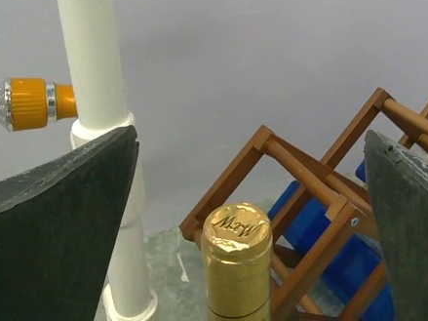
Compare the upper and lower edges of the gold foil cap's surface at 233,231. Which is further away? upper
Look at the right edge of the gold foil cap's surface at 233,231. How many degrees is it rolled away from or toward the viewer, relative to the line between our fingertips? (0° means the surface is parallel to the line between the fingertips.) 2 degrees toward
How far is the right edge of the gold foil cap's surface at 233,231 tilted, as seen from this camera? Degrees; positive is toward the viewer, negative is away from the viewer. 5
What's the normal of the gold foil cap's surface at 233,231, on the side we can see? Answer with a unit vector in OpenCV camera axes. [-0.09, -0.79, -0.60]
